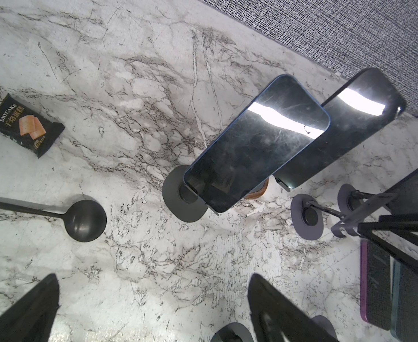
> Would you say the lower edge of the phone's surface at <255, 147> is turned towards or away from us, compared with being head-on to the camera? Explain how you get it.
Normal (right, down, forward): (0.05, 0.33, -0.94)
Result: Away from us.
